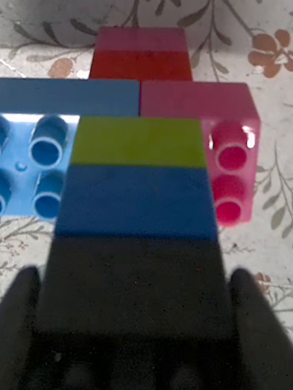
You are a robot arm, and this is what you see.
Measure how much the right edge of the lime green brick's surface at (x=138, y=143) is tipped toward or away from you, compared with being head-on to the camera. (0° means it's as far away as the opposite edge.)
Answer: 3° away
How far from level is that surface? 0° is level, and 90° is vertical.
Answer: 90°
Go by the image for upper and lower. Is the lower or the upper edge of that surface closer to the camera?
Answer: Lower
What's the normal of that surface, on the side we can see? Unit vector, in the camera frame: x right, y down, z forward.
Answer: x=0.04, y=-0.78, z=-0.62
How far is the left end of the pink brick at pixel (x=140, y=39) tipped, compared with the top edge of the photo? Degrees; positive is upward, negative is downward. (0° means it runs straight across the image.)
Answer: 1
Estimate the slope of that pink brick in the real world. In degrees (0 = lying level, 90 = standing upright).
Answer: 0°
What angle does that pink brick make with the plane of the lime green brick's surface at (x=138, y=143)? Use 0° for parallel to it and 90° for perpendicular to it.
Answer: 2°
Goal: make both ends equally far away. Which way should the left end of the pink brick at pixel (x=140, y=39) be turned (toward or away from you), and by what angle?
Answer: Turn it 1° toward me
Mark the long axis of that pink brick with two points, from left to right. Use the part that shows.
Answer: (x=94, y=38) and (x=187, y=39)
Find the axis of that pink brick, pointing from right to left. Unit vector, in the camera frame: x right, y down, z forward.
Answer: x=-1.00, y=-0.01, z=0.01
